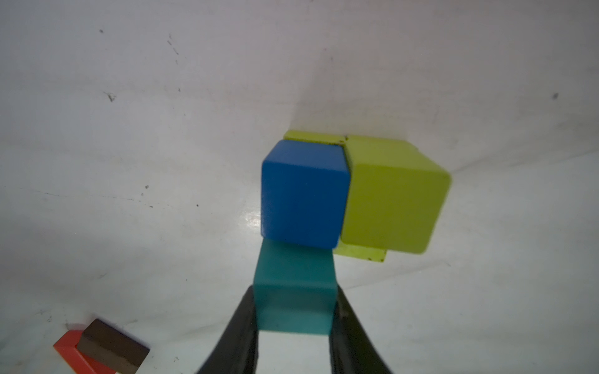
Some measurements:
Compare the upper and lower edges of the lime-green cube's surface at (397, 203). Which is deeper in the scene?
lower
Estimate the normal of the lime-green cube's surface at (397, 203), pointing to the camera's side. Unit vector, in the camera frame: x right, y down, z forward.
x=-0.11, y=0.40, z=-0.91
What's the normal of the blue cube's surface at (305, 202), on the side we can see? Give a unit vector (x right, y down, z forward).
x=-0.11, y=0.40, z=-0.91
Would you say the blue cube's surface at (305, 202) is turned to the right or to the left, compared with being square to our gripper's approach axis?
left
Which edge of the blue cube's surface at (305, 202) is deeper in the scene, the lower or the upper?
lower
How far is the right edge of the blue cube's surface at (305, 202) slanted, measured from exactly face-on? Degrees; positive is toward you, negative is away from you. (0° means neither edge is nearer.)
6
